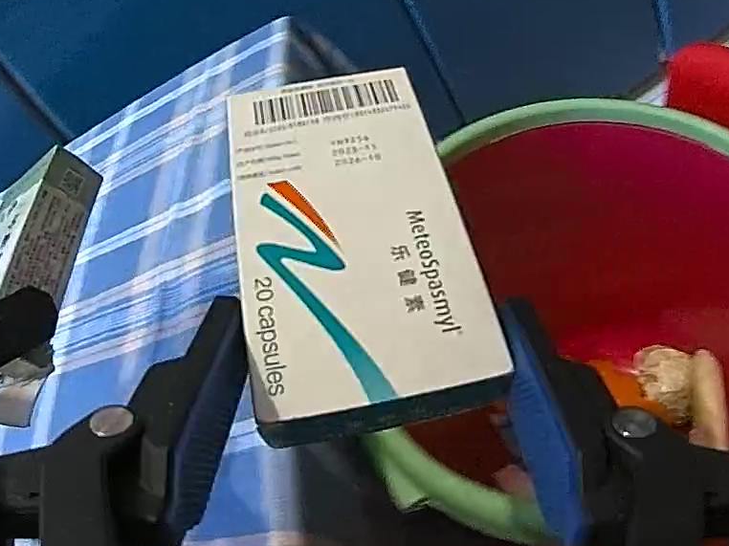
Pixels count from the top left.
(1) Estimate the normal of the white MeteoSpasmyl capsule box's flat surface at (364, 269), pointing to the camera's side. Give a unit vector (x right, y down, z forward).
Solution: (-0.05, -0.49, -0.87)
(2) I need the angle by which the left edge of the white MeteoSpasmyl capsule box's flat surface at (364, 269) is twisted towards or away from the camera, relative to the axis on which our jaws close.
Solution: 3 degrees away.
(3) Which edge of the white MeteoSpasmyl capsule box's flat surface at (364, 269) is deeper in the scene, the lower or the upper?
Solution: Upper.
